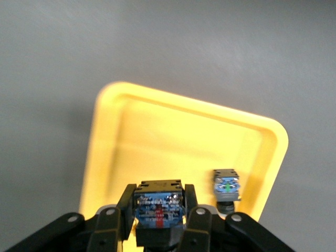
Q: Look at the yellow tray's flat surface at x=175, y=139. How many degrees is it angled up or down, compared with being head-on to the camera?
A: Down by 17°
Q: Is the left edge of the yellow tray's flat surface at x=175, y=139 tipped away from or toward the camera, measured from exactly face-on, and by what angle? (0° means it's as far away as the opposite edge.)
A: 0°
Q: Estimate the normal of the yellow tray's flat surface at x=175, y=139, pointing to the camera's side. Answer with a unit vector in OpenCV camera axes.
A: (-0.04, 0.23, -0.97)
